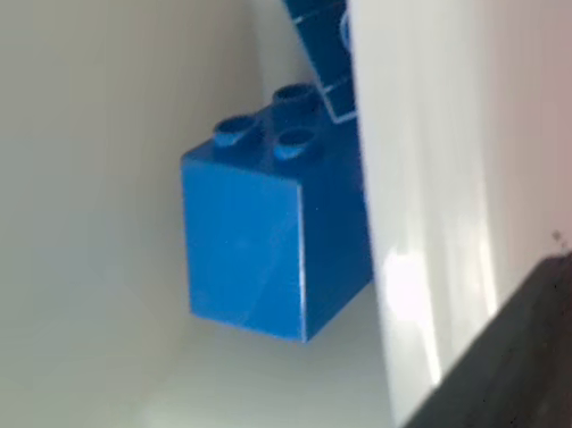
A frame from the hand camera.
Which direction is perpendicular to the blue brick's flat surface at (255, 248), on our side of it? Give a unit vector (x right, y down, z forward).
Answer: (-0.64, 0.45, -0.62)
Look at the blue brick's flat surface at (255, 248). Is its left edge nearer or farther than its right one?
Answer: farther
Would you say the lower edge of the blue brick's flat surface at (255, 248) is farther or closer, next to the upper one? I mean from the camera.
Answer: farther
